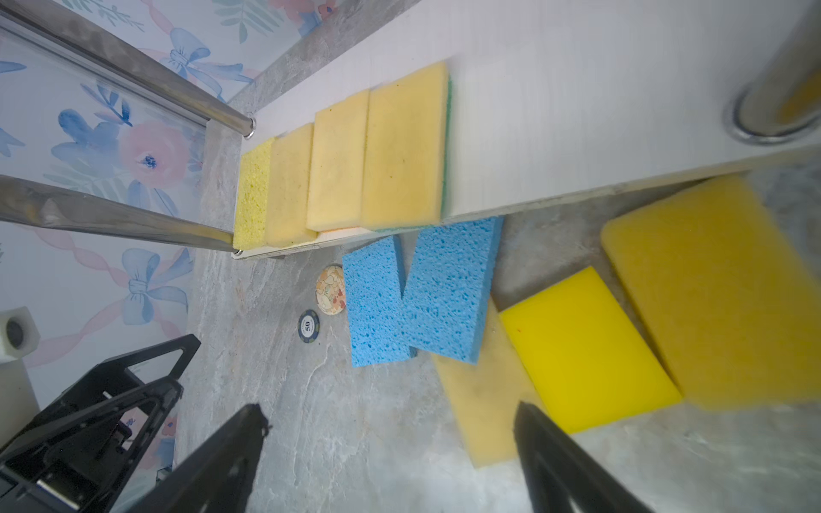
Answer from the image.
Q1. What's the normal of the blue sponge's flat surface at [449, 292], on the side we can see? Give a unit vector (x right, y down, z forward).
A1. x=-0.59, y=-0.37, z=-0.72

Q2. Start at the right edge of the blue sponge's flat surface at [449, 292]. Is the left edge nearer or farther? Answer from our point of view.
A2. farther

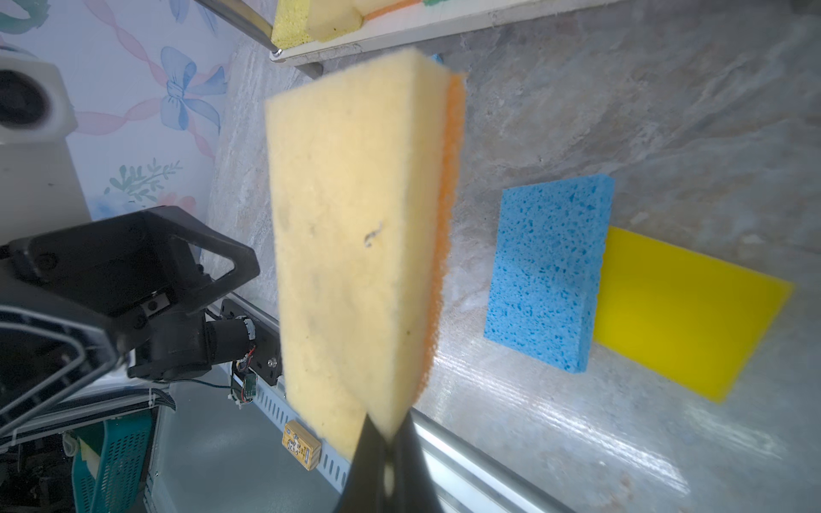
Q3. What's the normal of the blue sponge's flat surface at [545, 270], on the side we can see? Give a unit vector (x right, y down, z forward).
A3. x=-0.83, y=-0.14, z=-0.54

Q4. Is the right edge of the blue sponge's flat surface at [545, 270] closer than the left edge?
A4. yes

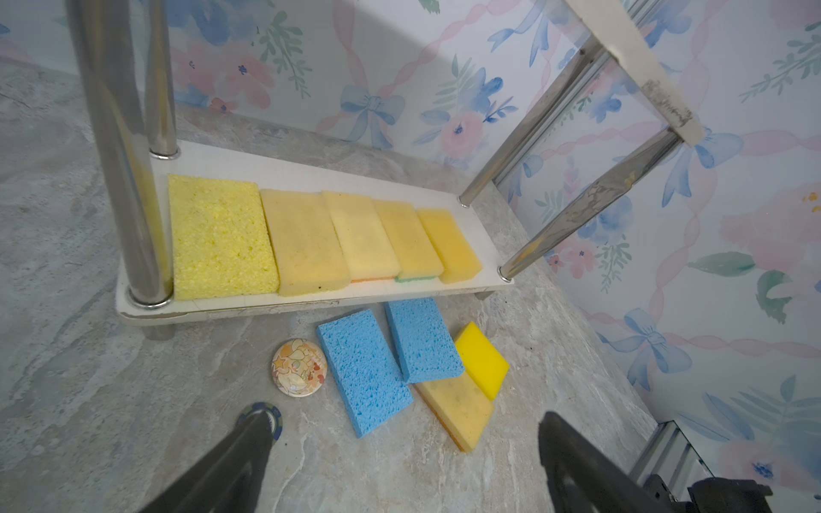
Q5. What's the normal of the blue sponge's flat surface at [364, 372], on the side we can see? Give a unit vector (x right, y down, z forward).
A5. x=0.52, y=-0.60, z=-0.62

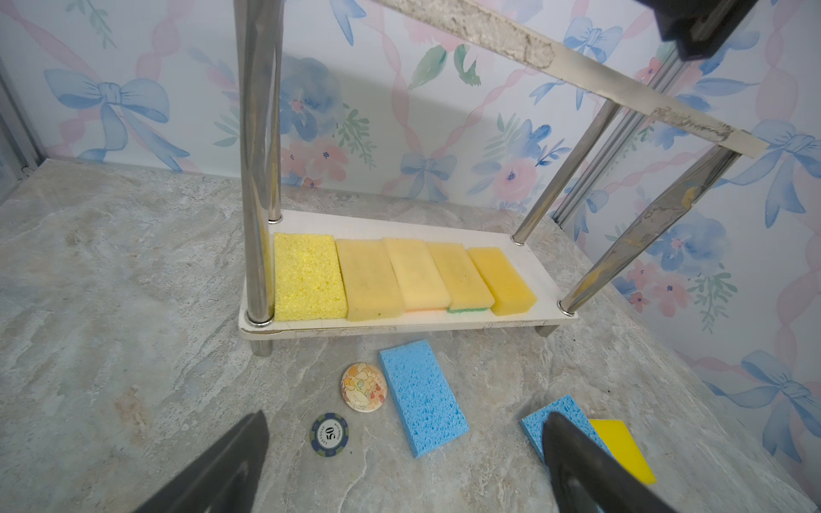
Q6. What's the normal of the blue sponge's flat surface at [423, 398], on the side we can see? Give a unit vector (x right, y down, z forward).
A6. x=0.31, y=-0.71, z=-0.62

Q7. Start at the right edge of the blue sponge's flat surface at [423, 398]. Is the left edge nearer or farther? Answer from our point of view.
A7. nearer

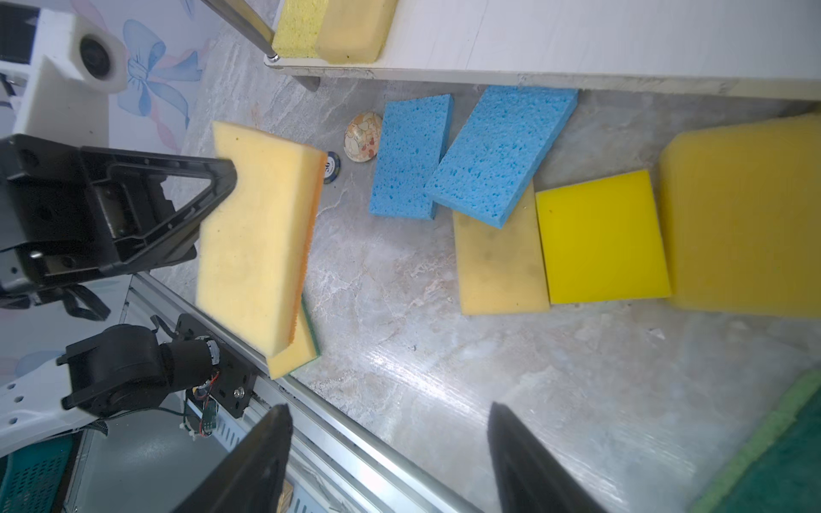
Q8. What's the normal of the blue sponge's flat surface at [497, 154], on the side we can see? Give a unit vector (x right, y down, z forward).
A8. x=-0.41, y=-0.36, z=-0.84

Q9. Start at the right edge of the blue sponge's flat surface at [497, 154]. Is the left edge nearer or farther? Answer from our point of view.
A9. farther

